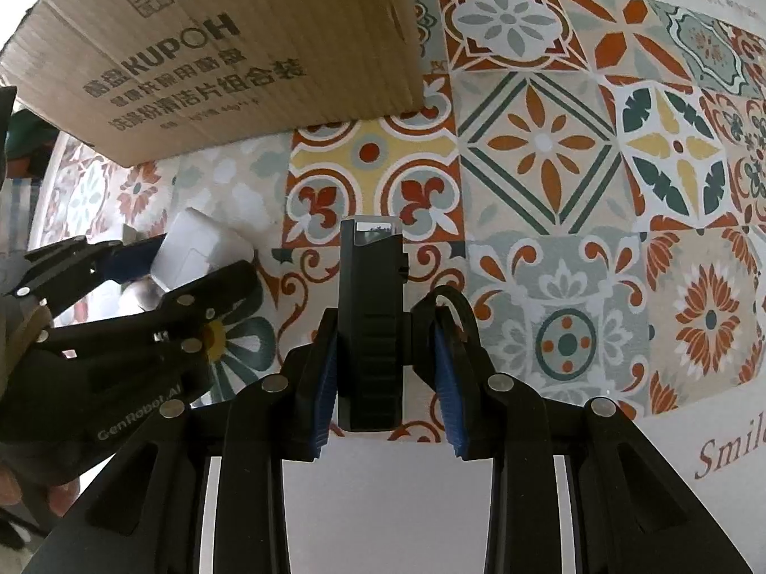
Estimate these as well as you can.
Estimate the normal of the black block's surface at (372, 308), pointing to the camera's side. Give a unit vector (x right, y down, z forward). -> (0.04, -0.08, -1.00)
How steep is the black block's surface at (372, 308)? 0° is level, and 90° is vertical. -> 14°
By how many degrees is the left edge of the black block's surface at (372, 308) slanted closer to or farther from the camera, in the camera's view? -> 1° closer
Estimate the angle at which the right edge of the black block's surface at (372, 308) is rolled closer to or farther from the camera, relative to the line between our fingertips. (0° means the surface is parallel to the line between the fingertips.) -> 3° farther
